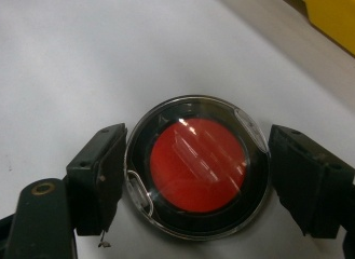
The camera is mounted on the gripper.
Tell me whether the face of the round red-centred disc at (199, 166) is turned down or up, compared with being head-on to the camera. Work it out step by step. Normal (right, down, forward): (-0.01, -0.34, -0.94)
Result: Up.
